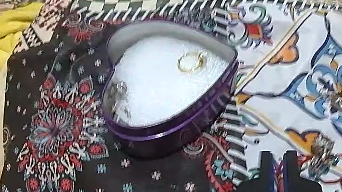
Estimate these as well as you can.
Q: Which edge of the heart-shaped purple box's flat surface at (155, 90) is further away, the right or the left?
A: Left
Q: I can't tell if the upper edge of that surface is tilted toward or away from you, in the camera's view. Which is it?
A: Away
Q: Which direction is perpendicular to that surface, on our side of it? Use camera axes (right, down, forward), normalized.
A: [-0.15, -0.61, -0.78]
